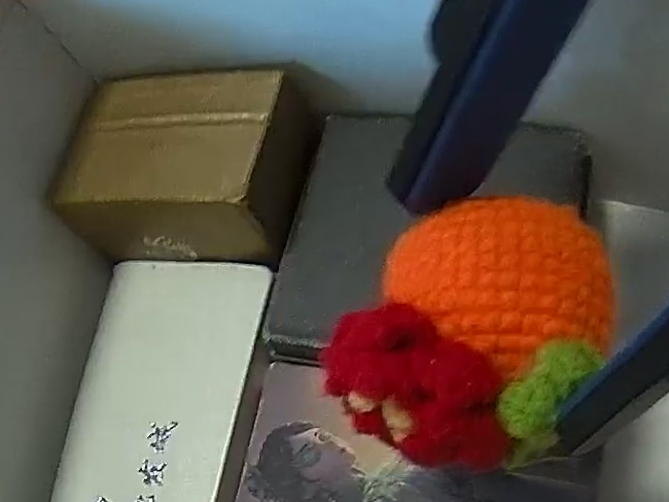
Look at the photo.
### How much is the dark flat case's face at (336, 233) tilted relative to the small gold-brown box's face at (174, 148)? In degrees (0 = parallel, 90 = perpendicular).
1 degree.

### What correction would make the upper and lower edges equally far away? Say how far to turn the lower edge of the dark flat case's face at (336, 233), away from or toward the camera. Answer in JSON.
{"turn": "away", "degrees": 28}

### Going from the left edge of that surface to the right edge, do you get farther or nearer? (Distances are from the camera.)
Nearer.

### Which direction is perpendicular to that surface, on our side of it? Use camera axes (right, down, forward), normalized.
x=-0.28, y=-0.43, z=-0.86

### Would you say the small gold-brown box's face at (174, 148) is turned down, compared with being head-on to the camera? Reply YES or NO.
NO

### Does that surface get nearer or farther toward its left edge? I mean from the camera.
Farther.

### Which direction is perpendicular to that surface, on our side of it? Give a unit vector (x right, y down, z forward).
x=-0.28, y=-0.44, z=-0.86

